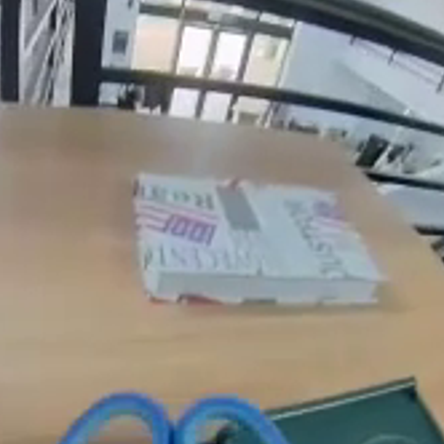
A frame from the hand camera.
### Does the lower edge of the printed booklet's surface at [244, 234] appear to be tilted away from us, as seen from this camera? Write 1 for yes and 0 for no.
0

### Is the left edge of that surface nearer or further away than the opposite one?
nearer

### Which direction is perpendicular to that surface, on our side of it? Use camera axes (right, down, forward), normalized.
[0.27, -0.79, -0.55]

